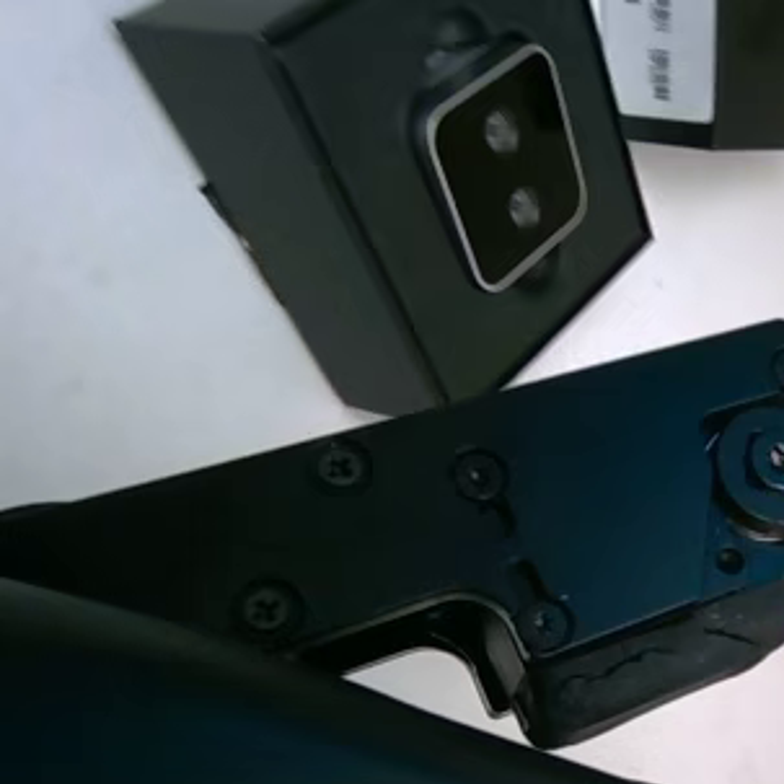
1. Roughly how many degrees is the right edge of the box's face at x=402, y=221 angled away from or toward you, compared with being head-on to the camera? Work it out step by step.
Normal (right, down, forward): [0.66, 0.17, -0.73]
Result: Away by 42°
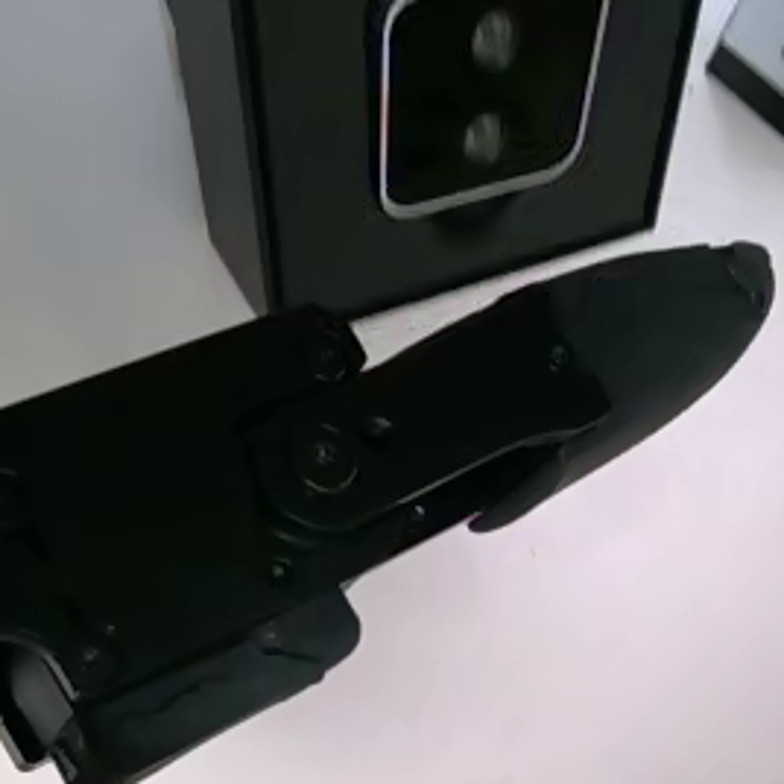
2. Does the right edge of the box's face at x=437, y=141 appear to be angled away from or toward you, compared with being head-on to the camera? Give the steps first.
Normal (right, down, forward): [0.39, 0.63, -0.67]
Result: Away
